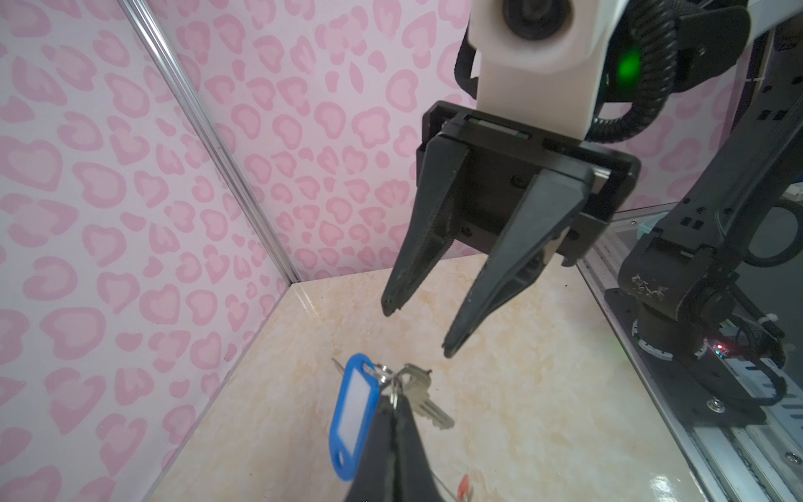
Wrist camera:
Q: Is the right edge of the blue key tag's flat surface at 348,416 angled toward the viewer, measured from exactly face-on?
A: yes
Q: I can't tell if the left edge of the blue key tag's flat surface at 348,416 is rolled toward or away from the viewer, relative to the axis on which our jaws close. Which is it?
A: away
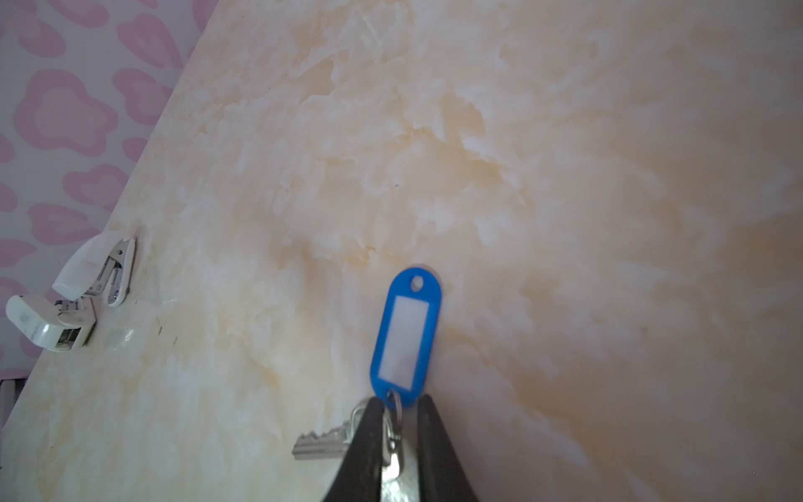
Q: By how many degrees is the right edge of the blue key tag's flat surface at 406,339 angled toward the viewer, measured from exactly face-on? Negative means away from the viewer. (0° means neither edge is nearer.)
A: 26
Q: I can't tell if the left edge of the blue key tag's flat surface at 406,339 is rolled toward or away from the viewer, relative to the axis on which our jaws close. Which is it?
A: away
